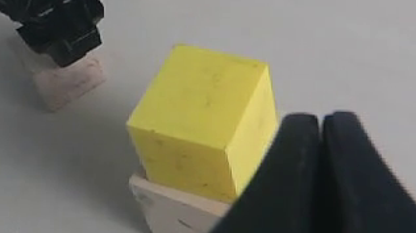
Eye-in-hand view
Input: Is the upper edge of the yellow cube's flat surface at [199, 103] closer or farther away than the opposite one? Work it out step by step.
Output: Normal (right, down, forward): [-0.20, -0.55, -0.81]
Result: farther away
